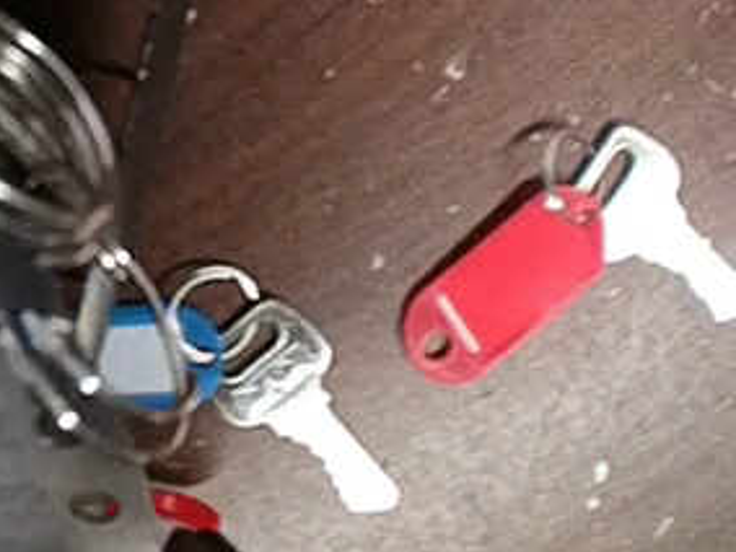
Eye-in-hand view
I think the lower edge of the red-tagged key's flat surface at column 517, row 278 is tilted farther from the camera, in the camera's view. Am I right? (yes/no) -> Yes
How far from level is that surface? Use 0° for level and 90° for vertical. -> 4°
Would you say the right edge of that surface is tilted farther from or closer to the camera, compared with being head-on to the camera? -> Farther from the camera
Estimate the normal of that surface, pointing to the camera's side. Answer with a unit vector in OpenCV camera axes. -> x=0.15, y=0.21, z=-0.97
